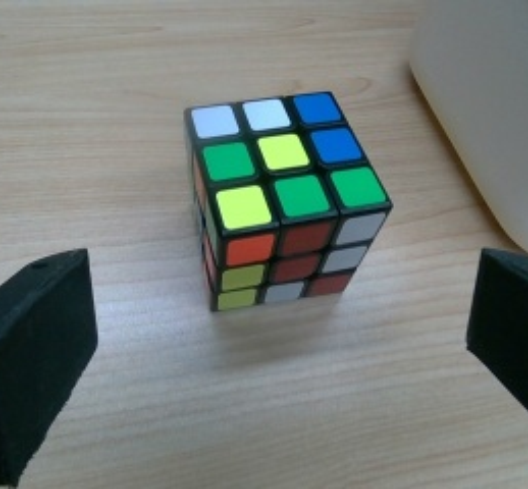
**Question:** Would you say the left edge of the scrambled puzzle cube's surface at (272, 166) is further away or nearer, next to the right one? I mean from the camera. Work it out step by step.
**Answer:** Normal (right, down, forward): (0.11, -0.53, -0.84)
Result: nearer

